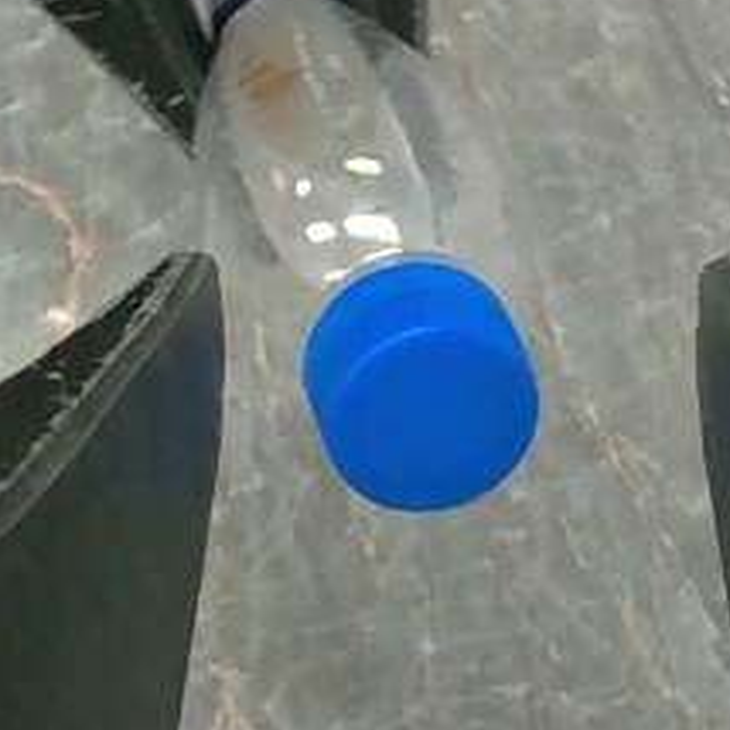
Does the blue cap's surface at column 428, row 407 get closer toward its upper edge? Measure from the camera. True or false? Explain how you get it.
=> Normal (right, down, forward): [-0.01, 0.56, -0.83]
Result: True
